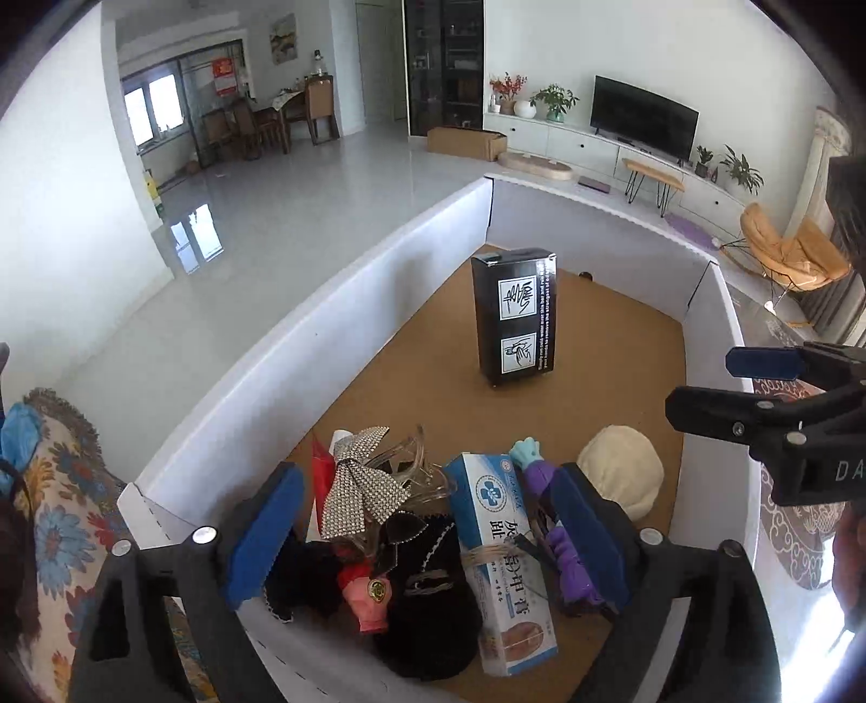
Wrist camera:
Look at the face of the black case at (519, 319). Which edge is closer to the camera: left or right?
The left edge.
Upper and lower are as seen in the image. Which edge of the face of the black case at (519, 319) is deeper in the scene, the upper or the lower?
The lower edge.
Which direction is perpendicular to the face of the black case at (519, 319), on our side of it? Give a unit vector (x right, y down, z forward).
(0.29, 0.47, -0.83)
